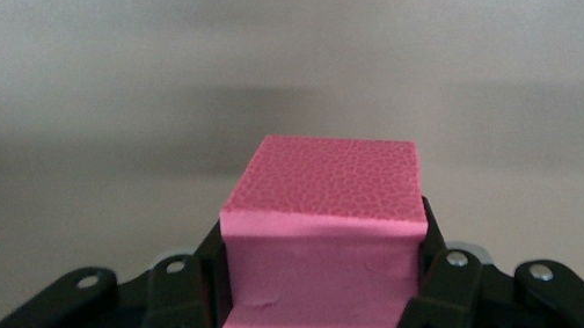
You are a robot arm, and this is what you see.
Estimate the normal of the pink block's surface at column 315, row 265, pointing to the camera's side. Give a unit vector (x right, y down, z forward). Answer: x=-0.18, y=0.38, z=-0.91
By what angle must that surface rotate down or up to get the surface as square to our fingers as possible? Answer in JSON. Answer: {"turn": "up", "degrees": 2}
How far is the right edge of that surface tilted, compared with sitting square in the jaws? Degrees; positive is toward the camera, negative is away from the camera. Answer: 3
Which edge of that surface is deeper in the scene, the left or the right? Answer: left
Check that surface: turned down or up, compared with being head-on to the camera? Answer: down
